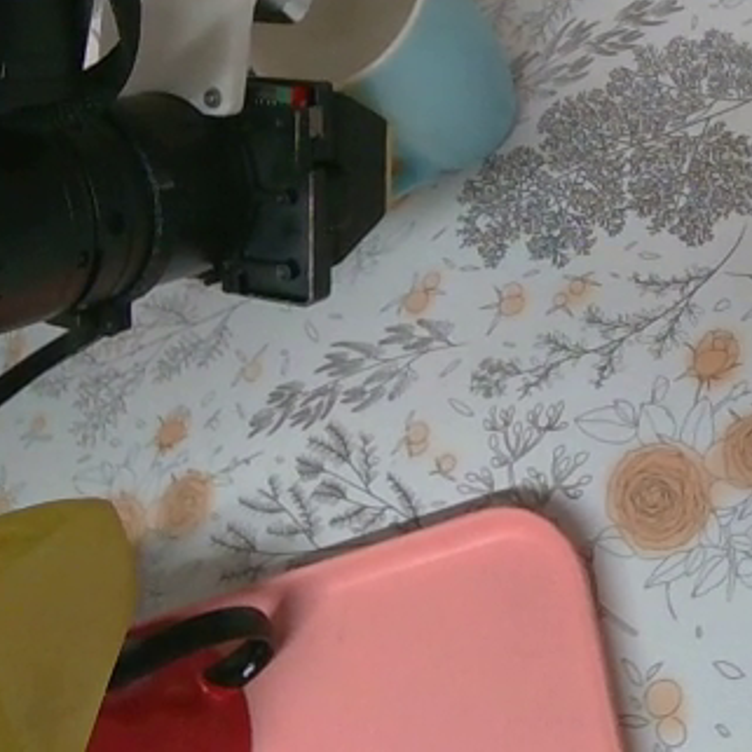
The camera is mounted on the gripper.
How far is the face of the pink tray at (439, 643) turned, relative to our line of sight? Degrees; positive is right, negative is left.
-29
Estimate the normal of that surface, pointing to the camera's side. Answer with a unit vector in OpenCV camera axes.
(-0.54, -0.27, -0.80)
